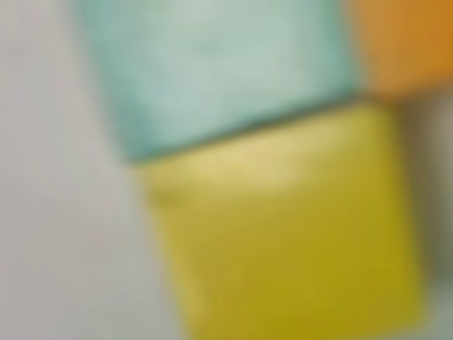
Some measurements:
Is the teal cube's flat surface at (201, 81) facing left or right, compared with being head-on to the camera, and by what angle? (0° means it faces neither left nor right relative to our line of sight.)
14 degrees left.

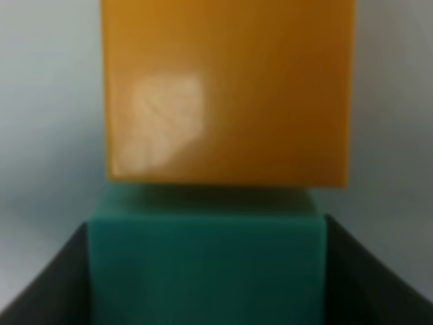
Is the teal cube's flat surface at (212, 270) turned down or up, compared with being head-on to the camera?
Down.

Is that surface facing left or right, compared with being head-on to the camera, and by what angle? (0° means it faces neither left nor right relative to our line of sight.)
2 degrees left.

